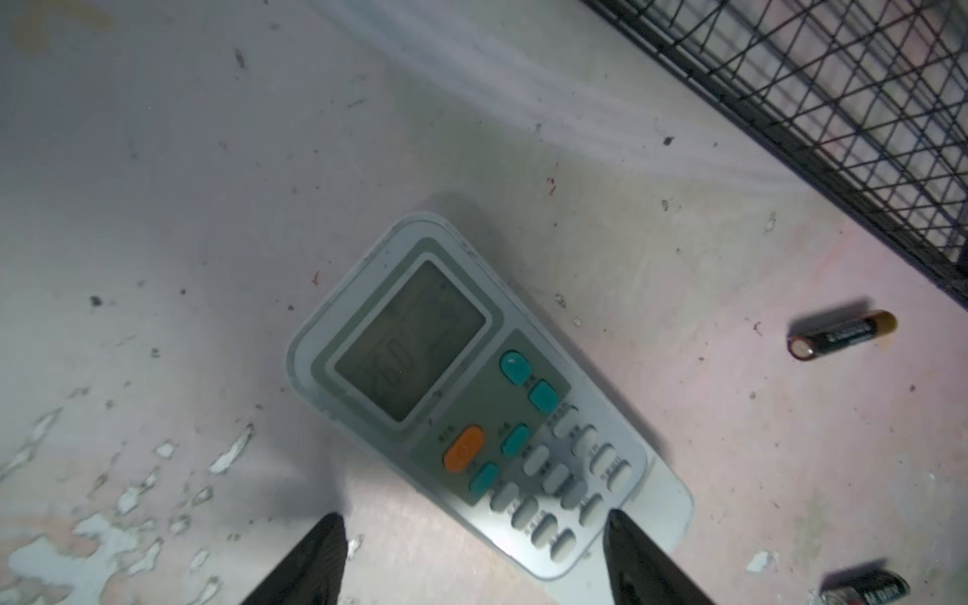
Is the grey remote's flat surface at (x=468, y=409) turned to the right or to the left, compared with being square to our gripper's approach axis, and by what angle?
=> 15° right.
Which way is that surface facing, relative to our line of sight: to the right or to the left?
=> Right.
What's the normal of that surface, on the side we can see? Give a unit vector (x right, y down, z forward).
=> x=0.30, y=0.06, z=-0.95
